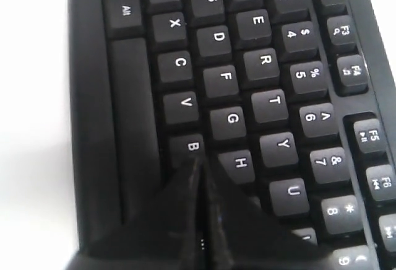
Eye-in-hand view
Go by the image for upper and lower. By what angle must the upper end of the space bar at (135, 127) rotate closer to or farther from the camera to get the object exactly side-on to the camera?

turn it closer to the camera by 10 deg

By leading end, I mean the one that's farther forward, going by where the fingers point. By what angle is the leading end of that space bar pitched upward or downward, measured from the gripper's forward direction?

upward by 58 deg

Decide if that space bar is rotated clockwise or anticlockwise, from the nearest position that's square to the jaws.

anticlockwise

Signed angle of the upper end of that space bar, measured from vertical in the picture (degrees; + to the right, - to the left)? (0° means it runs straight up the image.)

-5

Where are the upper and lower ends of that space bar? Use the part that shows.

(128, 38) and (142, 217)

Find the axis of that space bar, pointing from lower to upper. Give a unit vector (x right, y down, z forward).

x=-0.12, y=-0.99, z=0.11

